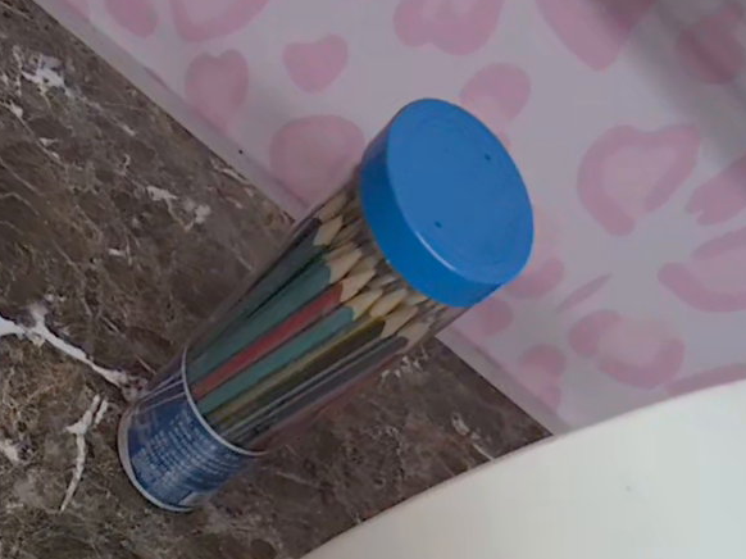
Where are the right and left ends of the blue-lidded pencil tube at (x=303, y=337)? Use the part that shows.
(x=511, y=157) and (x=133, y=484)
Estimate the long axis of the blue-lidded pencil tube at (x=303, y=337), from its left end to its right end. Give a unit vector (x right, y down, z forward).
[0.67, -0.52, -0.53]
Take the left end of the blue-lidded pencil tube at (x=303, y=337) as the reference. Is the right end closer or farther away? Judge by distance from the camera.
closer
